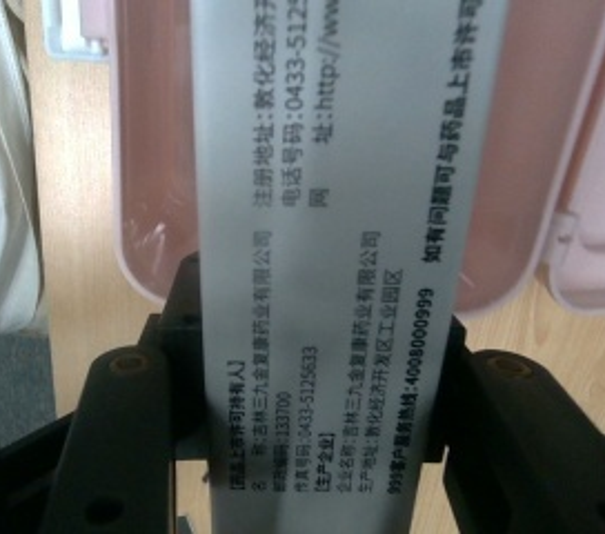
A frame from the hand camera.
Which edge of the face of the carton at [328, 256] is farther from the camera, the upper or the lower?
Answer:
Lower
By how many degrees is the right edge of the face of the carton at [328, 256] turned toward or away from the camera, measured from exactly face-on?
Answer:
8° away
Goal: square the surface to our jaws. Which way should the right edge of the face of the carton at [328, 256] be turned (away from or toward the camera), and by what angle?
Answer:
Turn it 2° away from the camera
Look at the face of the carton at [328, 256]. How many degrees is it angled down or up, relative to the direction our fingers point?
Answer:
6° down
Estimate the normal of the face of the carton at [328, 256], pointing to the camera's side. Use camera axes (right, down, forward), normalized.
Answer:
[0.08, 0.40, -0.91]
